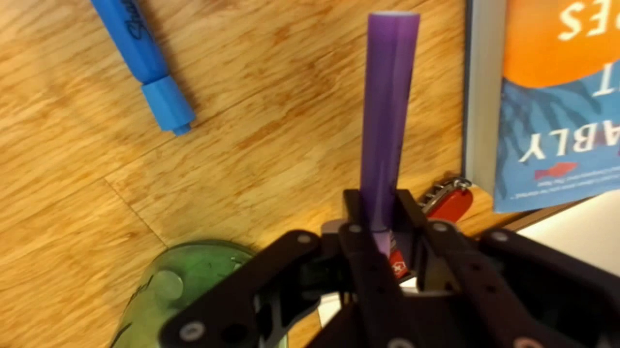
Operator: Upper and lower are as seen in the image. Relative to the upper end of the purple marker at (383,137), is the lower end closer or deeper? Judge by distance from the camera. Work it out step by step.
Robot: Ends: lower (373,253); upper (392,11)
Axis, upper to lower (right, down, forward): (0.04, 0.85, 0.52)
Result: Deeper
